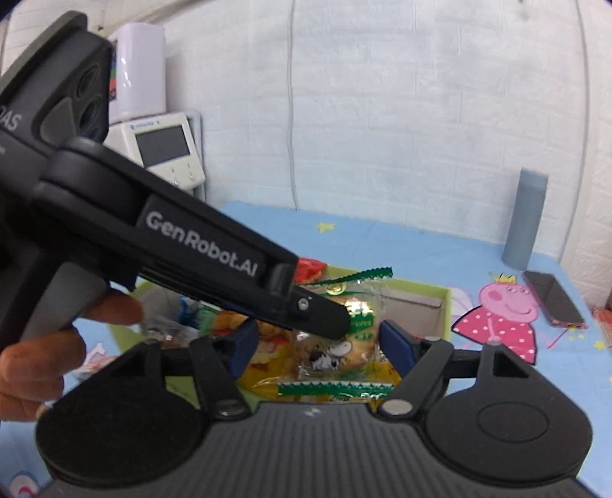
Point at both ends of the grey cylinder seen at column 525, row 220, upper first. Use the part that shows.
column 533, row 171 and column 514, row 268
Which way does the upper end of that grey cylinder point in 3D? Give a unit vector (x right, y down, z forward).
[-0.03, -0.92, -0.40]
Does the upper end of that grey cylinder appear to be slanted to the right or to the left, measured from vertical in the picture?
to the right
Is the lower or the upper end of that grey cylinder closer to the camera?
the upper end
